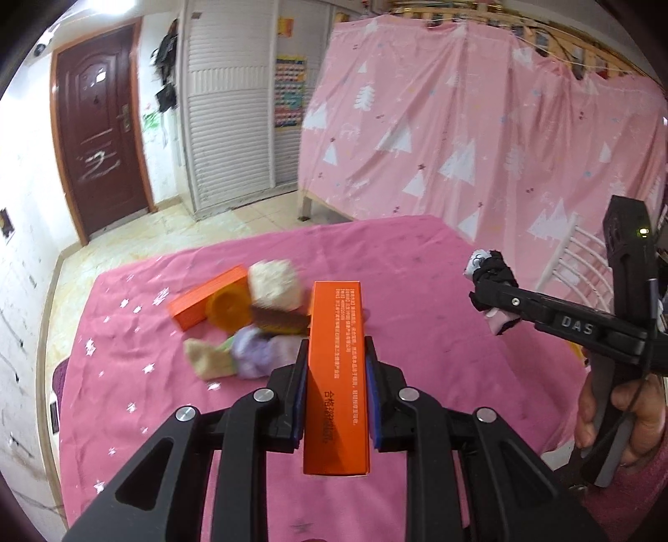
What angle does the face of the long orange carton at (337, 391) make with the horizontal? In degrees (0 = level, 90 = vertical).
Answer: 7 degrees
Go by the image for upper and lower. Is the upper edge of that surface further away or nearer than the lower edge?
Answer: Further away
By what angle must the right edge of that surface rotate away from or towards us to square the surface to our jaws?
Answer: Turn it 1 degree away from us
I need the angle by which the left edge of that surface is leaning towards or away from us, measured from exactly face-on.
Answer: 0 degrees
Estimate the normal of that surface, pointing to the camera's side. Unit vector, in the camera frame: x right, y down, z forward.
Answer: (0.00, -0.73, -0.68)
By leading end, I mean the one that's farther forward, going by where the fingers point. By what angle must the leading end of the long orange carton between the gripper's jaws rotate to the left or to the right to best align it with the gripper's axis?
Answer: Turn it 1 degree to the right
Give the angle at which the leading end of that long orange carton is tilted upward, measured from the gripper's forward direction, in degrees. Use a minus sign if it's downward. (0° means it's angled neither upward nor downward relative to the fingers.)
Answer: 31
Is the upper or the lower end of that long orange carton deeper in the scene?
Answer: The upper end
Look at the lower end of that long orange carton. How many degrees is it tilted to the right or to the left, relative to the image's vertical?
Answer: 1 degree to the right
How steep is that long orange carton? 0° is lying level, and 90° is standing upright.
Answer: 5 degrees
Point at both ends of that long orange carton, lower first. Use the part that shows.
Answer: (340, 476) and (336, 281)
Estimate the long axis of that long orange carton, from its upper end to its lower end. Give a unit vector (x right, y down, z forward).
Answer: (0.01, 0.68, -0.73)
